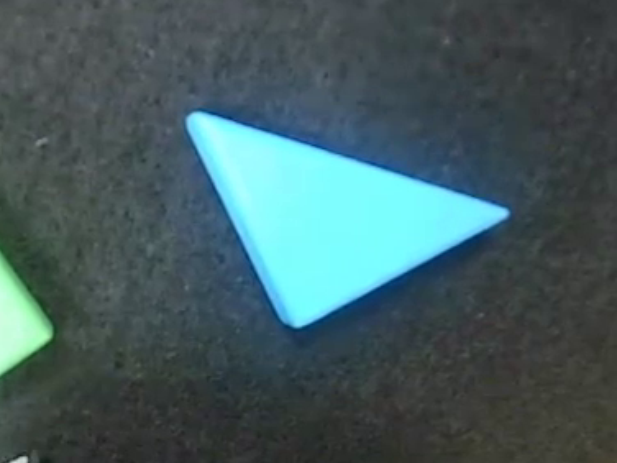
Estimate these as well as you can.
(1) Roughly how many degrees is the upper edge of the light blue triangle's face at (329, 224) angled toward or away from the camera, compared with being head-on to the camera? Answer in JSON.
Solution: {"direction": "toward", "degrees": 2}
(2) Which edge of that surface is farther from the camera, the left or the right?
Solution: right
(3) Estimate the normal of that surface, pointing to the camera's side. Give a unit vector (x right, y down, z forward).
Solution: [0.30, 0.05, -0.95]
